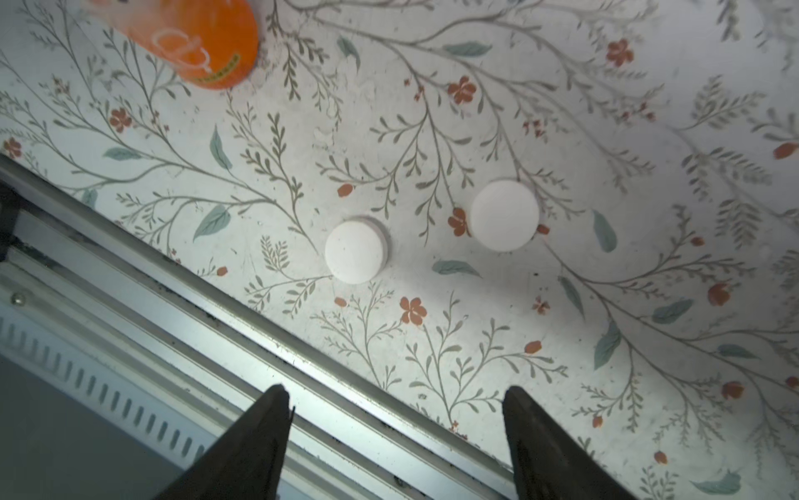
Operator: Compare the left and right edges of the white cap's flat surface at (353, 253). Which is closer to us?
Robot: the right edge
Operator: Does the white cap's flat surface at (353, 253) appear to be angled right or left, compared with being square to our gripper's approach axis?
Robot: left
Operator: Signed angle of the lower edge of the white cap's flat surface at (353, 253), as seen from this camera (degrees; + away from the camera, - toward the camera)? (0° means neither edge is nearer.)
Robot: 0
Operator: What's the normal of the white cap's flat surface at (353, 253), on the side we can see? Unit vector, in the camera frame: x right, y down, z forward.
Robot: x=-0.18, y=-0.01, z=-0.98
